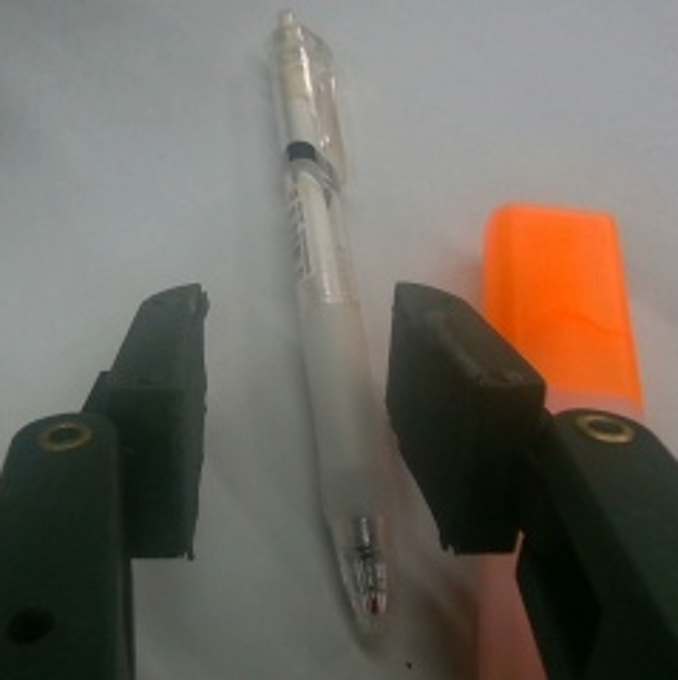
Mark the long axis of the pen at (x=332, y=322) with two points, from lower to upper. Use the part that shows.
(x=368, y=630) and (x=294, y=10)
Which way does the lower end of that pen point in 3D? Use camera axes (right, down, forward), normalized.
[0.11, 0.86, -0.50]
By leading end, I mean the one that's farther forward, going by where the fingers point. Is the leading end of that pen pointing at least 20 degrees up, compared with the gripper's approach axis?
yes
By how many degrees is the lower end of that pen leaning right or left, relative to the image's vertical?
7 degrees right
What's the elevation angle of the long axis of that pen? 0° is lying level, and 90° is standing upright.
1 degree
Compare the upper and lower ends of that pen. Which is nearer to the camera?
the lower end
